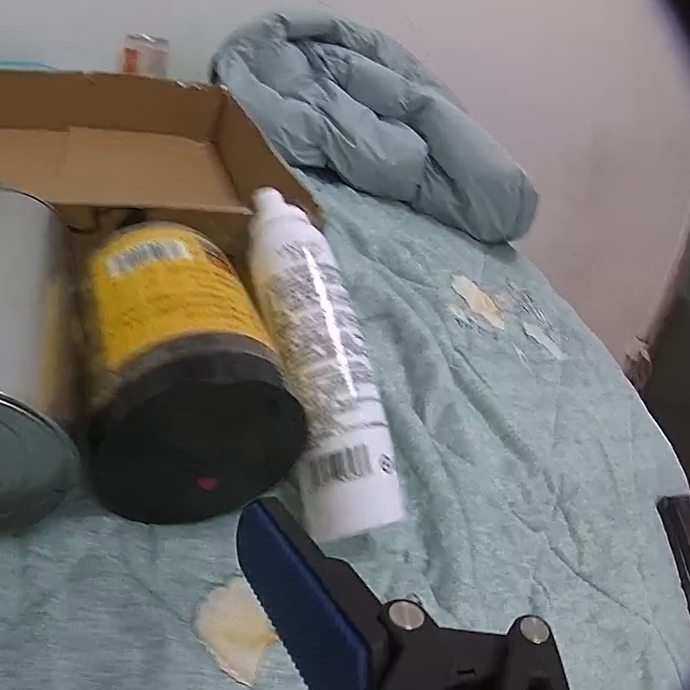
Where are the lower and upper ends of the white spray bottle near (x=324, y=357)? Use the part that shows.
(x=366, y=531) and (x=260, y=189)
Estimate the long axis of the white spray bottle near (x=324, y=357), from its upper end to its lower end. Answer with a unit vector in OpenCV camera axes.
(0.32, 0.88, -0.35)
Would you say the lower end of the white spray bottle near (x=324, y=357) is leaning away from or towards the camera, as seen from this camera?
Towards
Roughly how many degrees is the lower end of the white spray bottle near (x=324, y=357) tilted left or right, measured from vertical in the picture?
17 deg right
